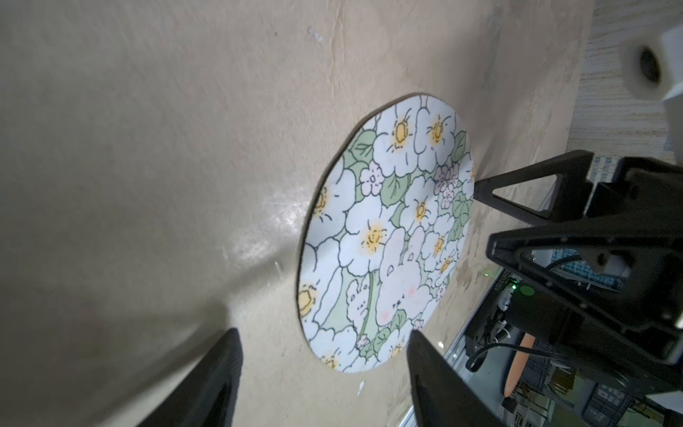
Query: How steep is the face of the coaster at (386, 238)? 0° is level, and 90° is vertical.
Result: 0°.
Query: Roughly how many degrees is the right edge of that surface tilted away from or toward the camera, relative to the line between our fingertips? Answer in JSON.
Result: {"direction": "away", "degrees": 37}
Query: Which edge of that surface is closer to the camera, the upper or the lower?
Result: Upper.
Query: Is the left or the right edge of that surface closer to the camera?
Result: Left.
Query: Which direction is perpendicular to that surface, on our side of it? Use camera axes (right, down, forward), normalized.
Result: [0.63, 0.26, -0.74]
